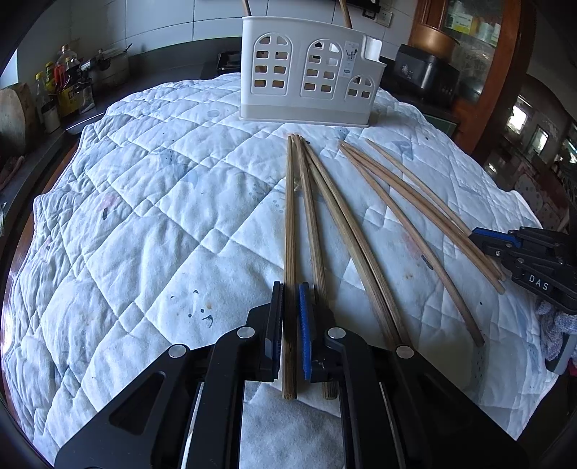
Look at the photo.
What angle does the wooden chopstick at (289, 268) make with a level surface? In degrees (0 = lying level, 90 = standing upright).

1°

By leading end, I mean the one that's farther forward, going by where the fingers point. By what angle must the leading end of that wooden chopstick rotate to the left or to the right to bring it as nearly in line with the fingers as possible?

0°

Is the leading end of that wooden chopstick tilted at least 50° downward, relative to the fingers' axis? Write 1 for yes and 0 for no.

0

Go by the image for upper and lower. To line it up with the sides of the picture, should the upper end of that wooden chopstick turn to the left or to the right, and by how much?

0°

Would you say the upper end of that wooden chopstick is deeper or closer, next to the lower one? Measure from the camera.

deeper

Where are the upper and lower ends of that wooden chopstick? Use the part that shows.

(289, 135) and (290, 399)

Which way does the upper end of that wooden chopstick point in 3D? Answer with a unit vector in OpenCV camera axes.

(0.00, -0.78, 0.62)

